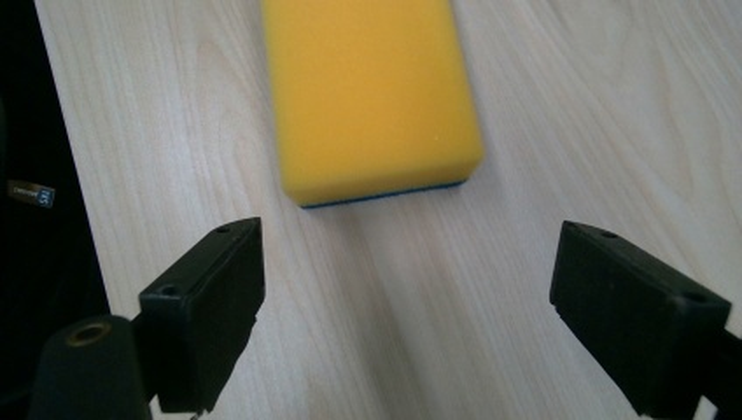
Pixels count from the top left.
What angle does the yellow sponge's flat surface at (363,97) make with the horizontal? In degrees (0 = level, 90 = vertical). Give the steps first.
Normal (right, down, forward): (-0.03, -0.16, -0.99)
Up: (-0.02, -0.16, -0.99)
Result: 1°
